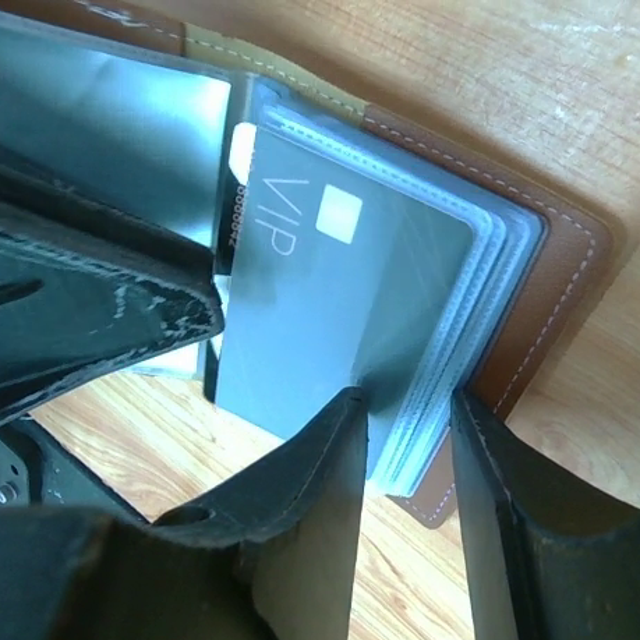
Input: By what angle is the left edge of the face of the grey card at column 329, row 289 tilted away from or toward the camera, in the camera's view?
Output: Away by 28°.
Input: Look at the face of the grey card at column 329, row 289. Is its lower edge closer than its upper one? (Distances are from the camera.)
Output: Nope.
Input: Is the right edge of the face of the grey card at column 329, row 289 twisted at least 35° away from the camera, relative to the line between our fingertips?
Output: Nope.
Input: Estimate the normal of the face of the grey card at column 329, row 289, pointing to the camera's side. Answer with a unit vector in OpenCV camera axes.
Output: [-0.44, 0.42, -0.79]
